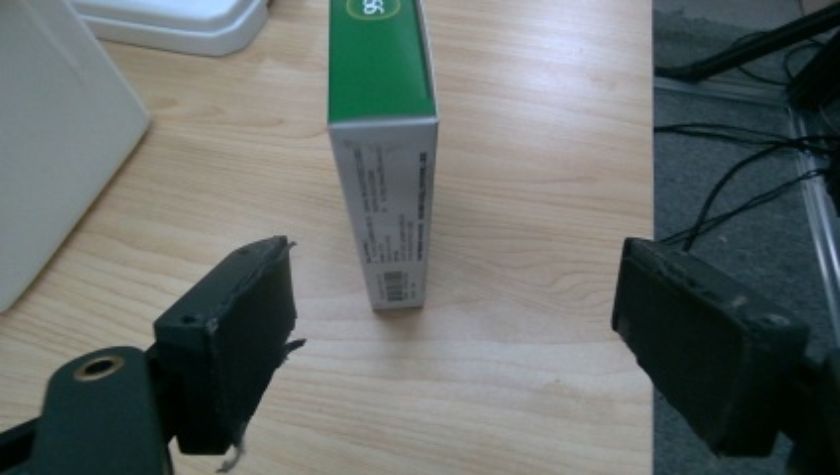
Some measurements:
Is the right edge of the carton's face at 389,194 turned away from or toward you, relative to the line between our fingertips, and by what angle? 5 deg away from me
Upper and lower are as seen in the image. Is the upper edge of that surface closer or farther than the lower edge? closer
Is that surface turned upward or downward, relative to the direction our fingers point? downward
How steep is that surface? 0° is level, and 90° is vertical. 90 deg
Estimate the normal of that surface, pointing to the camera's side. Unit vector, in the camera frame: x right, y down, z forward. (0.08, 0.87, -0.48)
